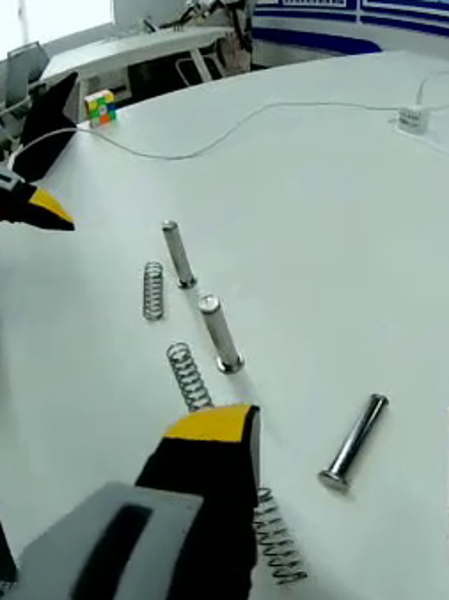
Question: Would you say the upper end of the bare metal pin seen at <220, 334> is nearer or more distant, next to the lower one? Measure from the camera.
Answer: nearer

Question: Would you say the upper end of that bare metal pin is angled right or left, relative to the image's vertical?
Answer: left

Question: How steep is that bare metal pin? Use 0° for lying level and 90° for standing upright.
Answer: 90 degrees

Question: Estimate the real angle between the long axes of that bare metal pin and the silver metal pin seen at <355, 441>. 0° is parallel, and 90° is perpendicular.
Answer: 86 degrees

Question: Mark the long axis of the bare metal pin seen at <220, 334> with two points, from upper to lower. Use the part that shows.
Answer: <206, 295> and <235, 372>

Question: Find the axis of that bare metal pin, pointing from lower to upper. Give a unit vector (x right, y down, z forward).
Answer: x=-0.20, y=-0.68, z=-0.71

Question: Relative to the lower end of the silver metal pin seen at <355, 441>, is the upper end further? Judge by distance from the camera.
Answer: yes

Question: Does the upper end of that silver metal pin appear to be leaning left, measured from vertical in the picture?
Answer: no

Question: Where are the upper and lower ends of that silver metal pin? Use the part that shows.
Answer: <380, 395> and <328, 486>

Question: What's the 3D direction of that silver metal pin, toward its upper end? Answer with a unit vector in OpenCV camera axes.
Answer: x=0.65, y=-0.58, z=0.48

